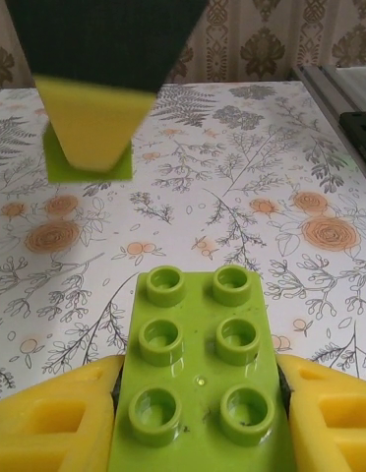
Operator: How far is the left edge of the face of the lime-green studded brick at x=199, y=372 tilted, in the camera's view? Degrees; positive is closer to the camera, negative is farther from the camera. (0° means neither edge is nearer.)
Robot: -1
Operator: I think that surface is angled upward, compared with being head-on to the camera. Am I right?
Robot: Yes.
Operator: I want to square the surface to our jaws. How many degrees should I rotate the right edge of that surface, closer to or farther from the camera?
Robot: 0°.
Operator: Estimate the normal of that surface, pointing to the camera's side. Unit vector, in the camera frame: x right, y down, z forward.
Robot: [-0.04, -0.81, -0.59]
